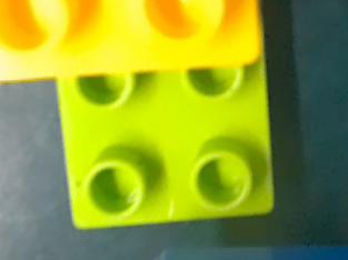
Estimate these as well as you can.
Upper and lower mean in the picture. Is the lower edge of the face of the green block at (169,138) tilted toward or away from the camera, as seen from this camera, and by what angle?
22° away from the camera

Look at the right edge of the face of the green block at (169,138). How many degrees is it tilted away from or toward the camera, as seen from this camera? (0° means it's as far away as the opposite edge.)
4° toward the camera

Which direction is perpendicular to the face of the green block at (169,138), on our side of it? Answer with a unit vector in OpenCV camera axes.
[-0.06, 0.36, -0.93]

